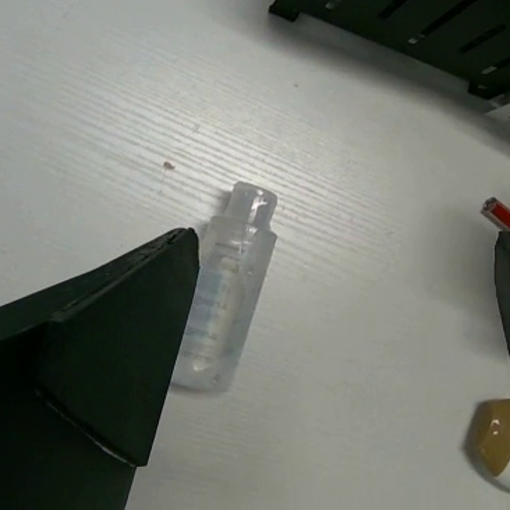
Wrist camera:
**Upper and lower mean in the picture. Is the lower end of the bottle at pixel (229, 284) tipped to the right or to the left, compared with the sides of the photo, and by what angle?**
14 degrees left

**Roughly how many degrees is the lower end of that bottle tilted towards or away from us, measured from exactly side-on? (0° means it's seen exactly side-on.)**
2 degrees towards

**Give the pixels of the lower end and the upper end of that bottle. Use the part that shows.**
(202, 391) and (254, 185)

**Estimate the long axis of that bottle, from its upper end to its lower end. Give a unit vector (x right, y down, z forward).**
[-0.23, 0.97, -0.10]

